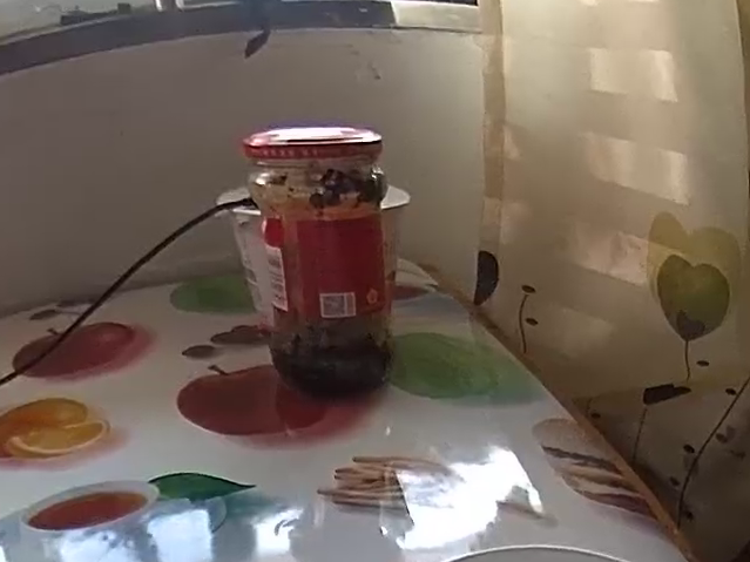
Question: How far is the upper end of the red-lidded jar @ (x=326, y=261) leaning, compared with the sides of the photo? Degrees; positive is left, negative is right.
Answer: 5

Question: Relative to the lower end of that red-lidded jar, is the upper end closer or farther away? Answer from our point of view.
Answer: Closer

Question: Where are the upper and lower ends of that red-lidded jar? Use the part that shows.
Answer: (x=313, y=126) and (x=335, y=398)

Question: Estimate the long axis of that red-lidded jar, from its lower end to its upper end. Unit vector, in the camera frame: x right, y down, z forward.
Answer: x=0.00, y=-0.96, z=-0.30

